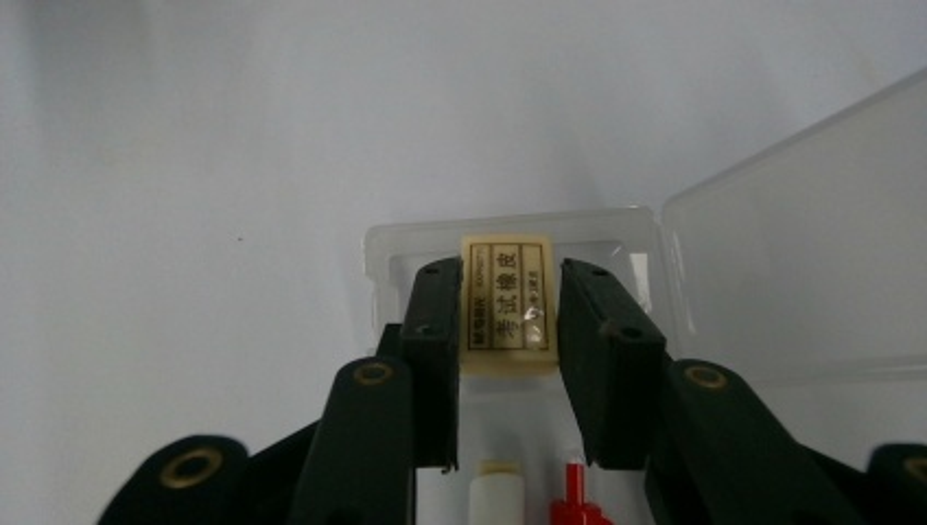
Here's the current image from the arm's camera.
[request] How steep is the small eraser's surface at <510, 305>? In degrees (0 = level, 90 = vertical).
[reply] 2°.
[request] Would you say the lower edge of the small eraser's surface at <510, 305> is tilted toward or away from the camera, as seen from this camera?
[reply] Toward.
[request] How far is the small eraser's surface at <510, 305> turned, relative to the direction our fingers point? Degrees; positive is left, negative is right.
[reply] 5
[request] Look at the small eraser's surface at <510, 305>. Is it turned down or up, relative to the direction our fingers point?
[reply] Up.
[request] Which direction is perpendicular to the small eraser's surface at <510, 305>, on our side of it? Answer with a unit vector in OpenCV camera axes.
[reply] [-0.07, -0.25, -0.97]
